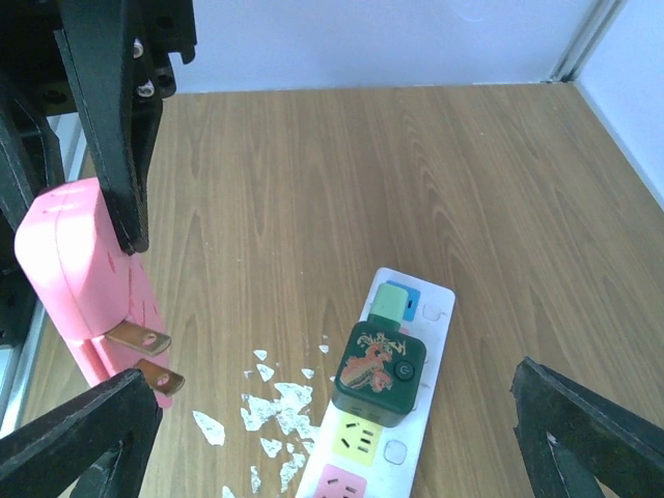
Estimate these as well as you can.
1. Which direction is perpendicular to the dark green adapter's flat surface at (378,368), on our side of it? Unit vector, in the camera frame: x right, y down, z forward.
[0.05, -0.54, -0.84]
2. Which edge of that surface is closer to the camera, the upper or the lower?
lower
